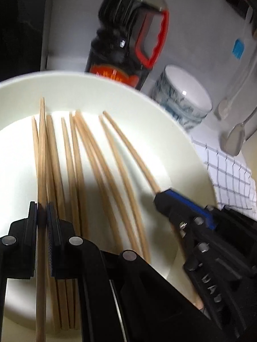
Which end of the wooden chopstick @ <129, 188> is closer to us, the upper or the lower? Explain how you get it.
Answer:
Ends: lower <148, 263>; upper <99, 116>
Axis, upper to lower (right, down, forward): [0.35, 0.88, -0.31]
Result: the lower end
